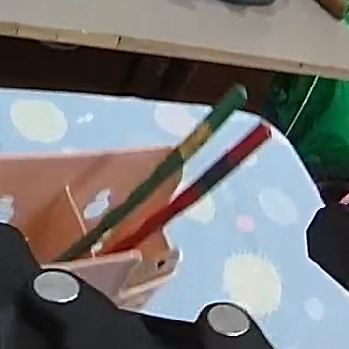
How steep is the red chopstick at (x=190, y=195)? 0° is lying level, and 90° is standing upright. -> 65 degrees
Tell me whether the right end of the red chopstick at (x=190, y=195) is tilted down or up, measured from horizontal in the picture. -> up
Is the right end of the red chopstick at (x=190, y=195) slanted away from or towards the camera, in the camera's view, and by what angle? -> towards by 20 degrees
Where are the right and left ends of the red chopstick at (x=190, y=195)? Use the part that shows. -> (x=268, y=125) and (x=106, y=259)
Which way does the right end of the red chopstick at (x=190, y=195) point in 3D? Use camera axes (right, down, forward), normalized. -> (0.74, -0.58, -0.34)
